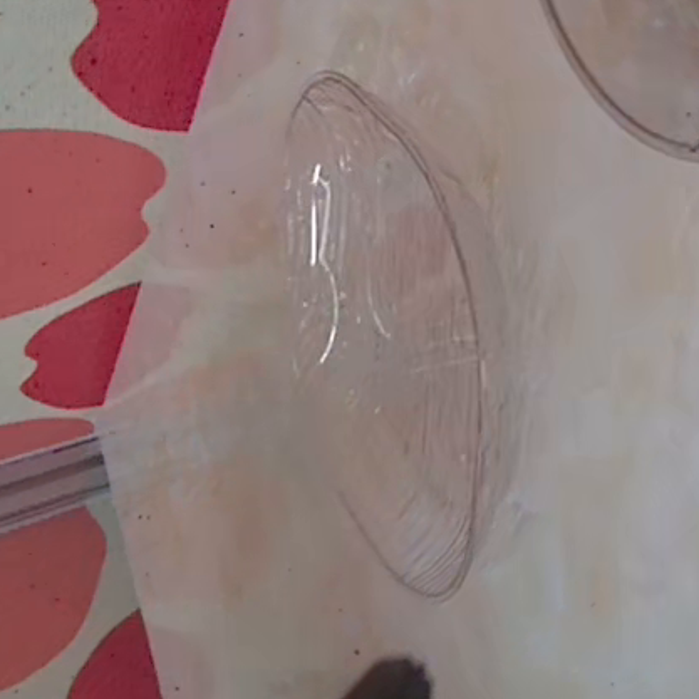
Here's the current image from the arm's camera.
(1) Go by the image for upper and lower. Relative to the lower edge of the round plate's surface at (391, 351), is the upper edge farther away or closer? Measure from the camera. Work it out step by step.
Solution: Normal (right, down, forward): [-0.91, 0.24, -0.34]
Result: closer
